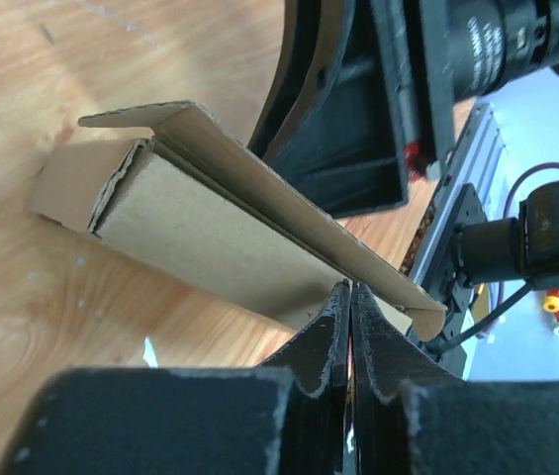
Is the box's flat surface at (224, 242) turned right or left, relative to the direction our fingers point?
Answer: Right.
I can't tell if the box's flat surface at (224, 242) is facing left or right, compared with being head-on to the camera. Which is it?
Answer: Right.
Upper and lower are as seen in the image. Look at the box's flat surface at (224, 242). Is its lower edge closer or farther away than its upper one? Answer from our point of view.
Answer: Farther away.
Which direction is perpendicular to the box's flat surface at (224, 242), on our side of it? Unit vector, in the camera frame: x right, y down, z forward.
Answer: [0.42, 0.35, -0.84]
